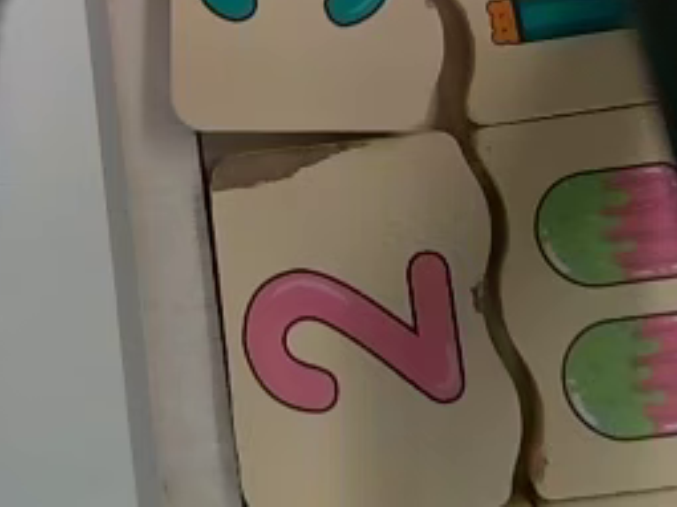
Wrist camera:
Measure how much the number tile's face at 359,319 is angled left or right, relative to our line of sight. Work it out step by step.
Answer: Normal (right, down, forward): x=0.00, y=0.16, z=-0.99
Result: Right by 1°.
